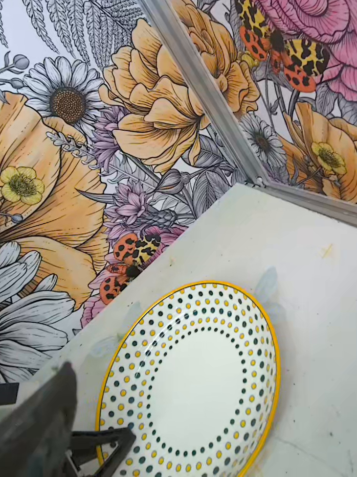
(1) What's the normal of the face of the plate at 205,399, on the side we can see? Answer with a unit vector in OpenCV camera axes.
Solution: (-0.50, -0.61, -0.62)
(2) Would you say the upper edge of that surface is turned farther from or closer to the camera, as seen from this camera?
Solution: Farther from the camera.
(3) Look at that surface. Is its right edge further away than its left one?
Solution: No.
